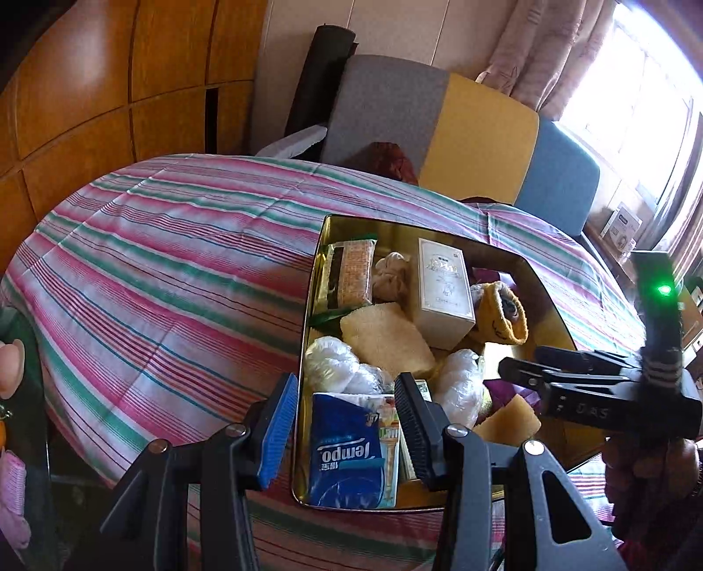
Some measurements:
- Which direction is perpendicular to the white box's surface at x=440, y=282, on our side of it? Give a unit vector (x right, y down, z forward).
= (0.15, -0.66, -0.73)
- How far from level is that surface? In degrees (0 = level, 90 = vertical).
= 4 deg
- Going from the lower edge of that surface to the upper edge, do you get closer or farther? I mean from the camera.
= farther
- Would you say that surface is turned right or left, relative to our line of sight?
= right
